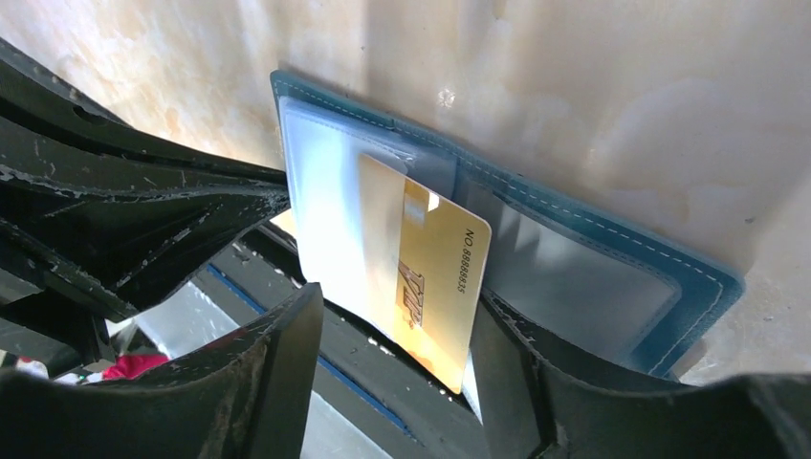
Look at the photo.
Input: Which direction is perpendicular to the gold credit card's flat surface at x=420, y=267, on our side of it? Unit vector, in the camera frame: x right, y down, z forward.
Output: (-0.70, 0.40, -0.60)
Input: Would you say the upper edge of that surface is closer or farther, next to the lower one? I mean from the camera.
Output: Closer.
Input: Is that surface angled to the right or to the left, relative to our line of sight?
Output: Left.
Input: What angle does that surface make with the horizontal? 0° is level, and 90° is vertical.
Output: 8 degrees.
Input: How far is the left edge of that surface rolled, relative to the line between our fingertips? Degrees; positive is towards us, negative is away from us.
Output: -44
